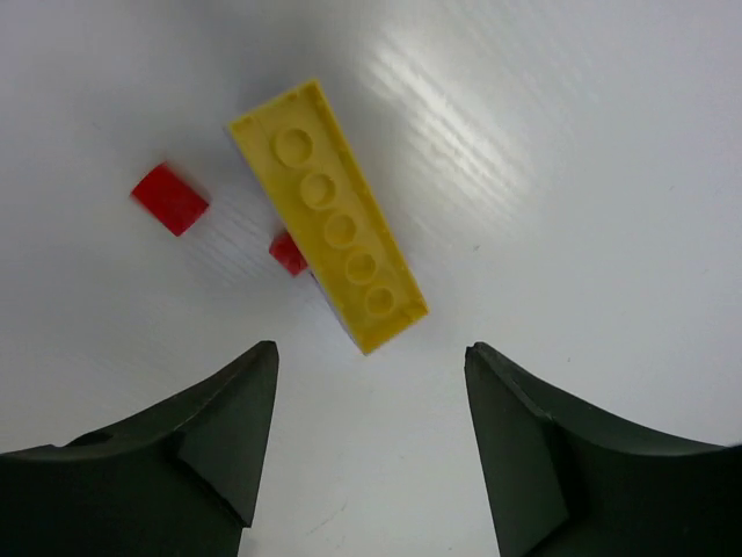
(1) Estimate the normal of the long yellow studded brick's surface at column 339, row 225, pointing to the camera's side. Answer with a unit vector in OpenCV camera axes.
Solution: x=0.17, y=0.39, z=-0.91
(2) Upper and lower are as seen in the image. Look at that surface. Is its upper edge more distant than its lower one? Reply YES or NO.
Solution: NO
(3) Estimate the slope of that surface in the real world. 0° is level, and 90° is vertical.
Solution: 6°
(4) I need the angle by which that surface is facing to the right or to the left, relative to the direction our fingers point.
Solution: 11° to the right
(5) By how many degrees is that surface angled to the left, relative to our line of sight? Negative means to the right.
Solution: -6
